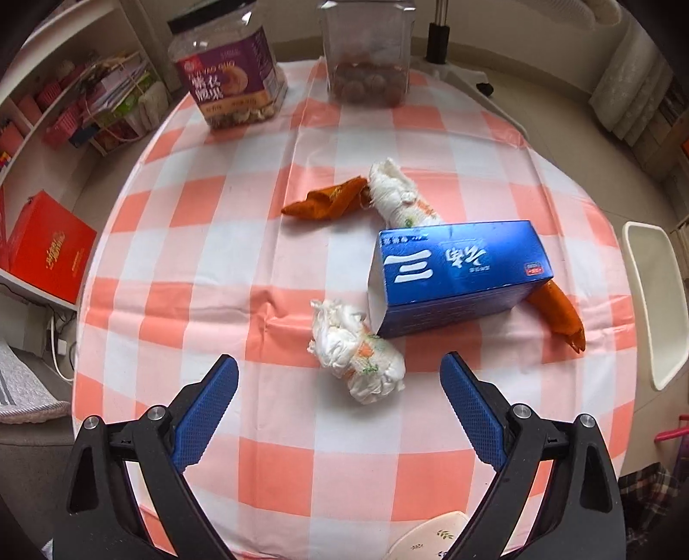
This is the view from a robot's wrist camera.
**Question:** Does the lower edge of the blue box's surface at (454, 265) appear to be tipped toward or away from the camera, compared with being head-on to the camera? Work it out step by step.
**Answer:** Normal (right, down, forward): [-0.05, -0.32, -0.94]
Result: toward the camera

